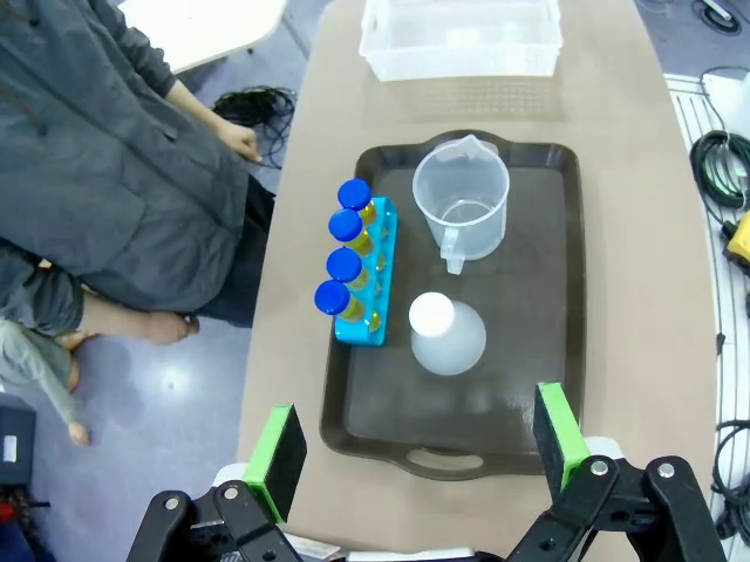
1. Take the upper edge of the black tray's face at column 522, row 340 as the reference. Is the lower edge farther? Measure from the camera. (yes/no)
No
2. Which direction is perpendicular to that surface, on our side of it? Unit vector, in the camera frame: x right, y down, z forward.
x=-0.28, y=-0.28, z=-0.92
